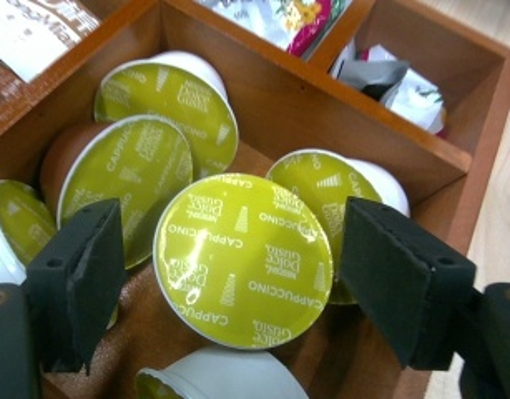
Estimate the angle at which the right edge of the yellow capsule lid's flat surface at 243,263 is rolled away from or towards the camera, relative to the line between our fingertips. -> away by 7 degrees
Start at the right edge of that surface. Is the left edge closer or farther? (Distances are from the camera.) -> closer
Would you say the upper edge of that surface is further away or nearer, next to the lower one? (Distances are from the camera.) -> further away
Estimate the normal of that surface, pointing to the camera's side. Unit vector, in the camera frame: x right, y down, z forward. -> x=0.26, y=-0.47, z=-0.85
